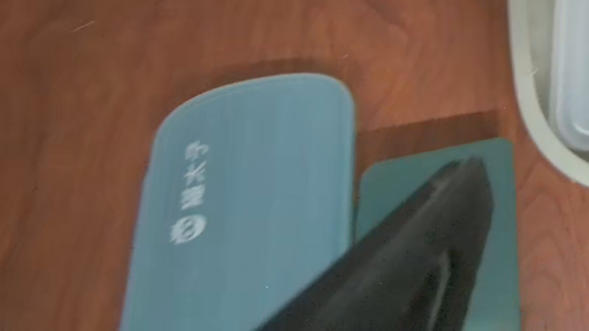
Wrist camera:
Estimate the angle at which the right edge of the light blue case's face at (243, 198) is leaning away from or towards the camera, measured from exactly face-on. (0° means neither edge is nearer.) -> towards by 13°
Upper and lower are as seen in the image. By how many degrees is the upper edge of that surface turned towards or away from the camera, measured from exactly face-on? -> away by 4°
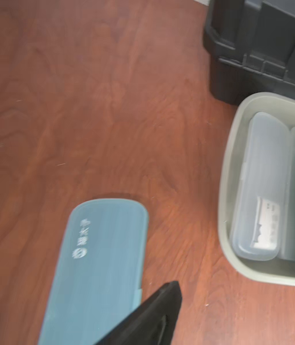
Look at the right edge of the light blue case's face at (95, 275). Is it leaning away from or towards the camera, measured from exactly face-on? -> towards
